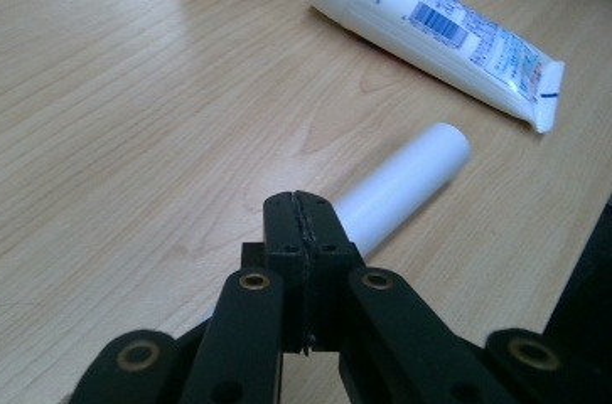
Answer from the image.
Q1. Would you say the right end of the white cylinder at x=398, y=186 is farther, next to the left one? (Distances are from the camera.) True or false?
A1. true

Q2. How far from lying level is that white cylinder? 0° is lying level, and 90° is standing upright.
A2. 1 degree

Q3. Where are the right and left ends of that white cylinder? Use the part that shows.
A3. x=459, y=131 and x=344, y=235

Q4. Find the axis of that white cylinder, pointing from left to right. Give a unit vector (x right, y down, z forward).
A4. [0.70, -0.57, 0.44]

